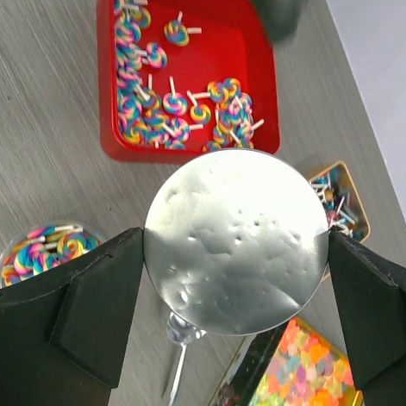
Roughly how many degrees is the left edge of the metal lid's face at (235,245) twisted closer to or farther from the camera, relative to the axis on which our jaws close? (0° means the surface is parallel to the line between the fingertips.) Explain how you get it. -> Normal (right, down, forward): (-0.12, 0.06, -0.99)
Line between the fingertips: (0.99, 0.01, -0.12)
Result: 0°.
